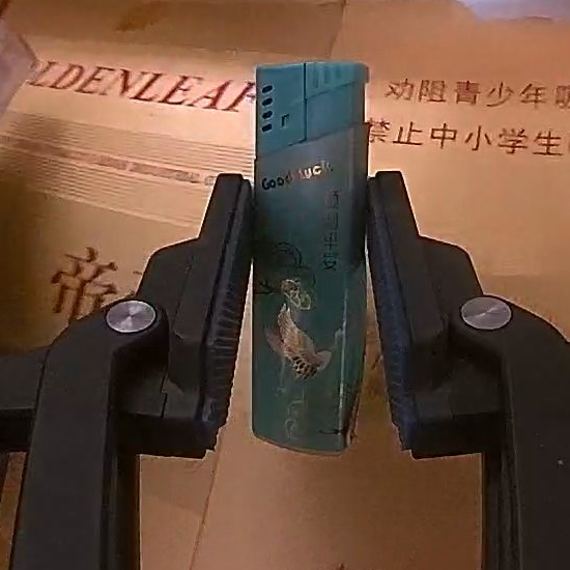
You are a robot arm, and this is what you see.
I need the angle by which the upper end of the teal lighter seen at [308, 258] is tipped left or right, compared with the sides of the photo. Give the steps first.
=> Ends: upper [314, 61]; lower [302, 453]
Result: right by 2°
